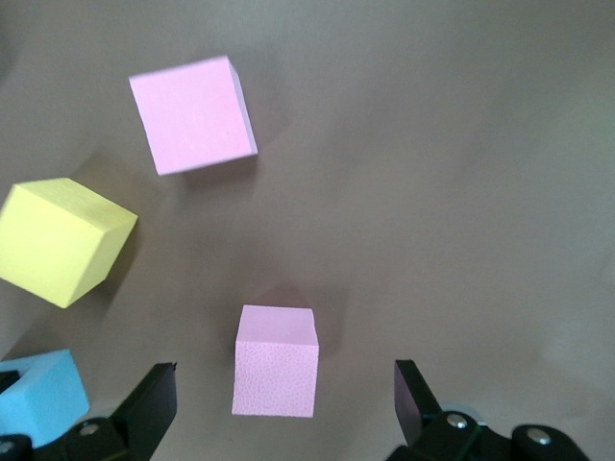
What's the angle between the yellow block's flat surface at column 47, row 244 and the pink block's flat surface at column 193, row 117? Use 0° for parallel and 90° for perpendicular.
4 degrees

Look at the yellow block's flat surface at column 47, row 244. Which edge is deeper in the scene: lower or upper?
the lower edge

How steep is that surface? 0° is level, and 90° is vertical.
4 degrees

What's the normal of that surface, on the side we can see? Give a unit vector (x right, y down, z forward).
[0.13, 0.20, -0.97]

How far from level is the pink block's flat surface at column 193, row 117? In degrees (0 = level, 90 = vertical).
0 degrees

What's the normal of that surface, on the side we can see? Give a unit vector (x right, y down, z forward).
[0.06, 0.20, -0.98]

